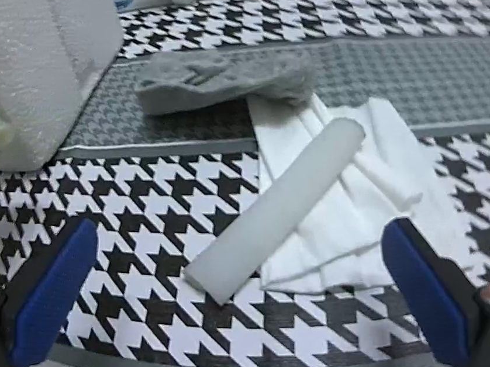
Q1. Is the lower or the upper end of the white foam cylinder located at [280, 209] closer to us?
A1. the lower end

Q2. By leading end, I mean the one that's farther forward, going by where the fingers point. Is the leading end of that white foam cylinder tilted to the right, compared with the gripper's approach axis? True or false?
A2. true

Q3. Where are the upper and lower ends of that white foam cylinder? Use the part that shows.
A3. [356, 121] and [199, 293]

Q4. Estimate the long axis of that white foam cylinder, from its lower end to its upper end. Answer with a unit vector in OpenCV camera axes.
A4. (0.66, -0.67, 0.33)

